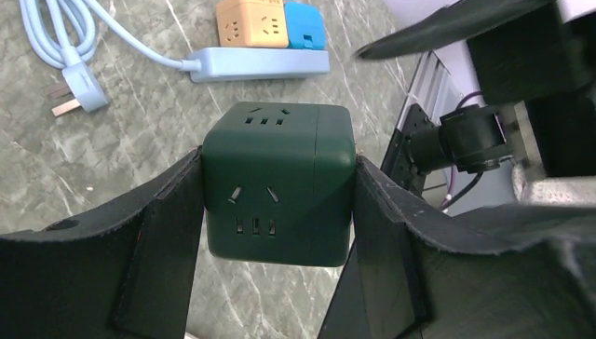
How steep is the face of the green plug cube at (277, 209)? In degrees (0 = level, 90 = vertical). 59 degrees
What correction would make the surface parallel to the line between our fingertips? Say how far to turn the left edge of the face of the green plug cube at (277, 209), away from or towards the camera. turn it towards the camera by 4 degrees
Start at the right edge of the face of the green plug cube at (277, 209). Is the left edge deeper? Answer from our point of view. yes
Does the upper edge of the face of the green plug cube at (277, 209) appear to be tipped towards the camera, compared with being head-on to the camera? yes
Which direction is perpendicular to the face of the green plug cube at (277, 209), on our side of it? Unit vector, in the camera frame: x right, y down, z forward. [-0.08, 0.42, -0.91]
